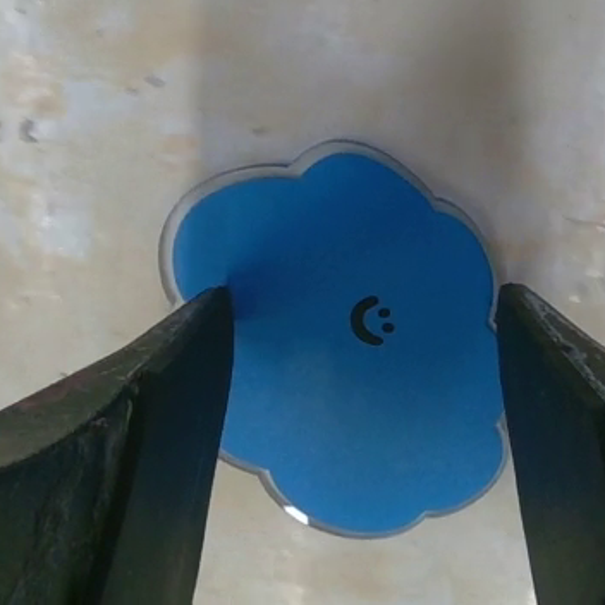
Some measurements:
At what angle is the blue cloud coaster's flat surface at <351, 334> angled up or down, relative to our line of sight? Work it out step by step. Normal (right, down, forward): (-0.14, 0.41, -0.90)
Result: down by 27 deg
